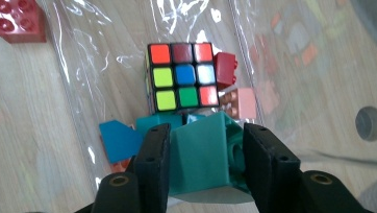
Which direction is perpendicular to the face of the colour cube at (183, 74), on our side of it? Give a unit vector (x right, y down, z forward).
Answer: (0.25, -0.12, -0.96)
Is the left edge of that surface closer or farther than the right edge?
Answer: closer
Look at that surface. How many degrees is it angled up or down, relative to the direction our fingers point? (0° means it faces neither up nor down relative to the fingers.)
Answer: 20° up
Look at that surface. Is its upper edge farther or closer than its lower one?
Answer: farther
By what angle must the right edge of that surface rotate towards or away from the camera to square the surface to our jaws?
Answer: turn it 14° towards the camera
